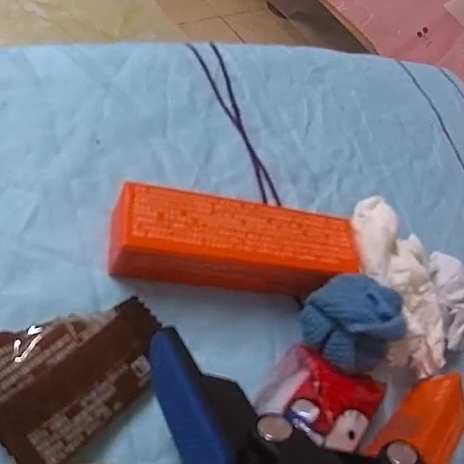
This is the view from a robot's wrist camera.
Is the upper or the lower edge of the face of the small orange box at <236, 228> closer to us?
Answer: Lower.
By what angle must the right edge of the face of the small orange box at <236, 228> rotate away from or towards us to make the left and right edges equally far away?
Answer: Turn it 28° towards us.
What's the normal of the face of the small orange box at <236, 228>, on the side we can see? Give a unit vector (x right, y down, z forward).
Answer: x=0.40, y=-0.45, z=-0.80
